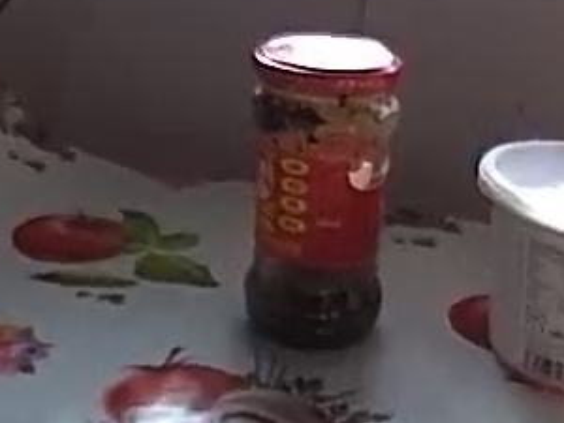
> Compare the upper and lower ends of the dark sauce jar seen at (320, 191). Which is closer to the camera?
The upper end.
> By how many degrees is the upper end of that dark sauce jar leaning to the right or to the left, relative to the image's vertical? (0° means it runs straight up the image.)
4° to the right.
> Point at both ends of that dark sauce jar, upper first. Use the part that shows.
(329, 32) and (307, 350)
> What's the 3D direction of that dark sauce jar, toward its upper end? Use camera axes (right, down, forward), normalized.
[0.06, -0.93, -0.37]
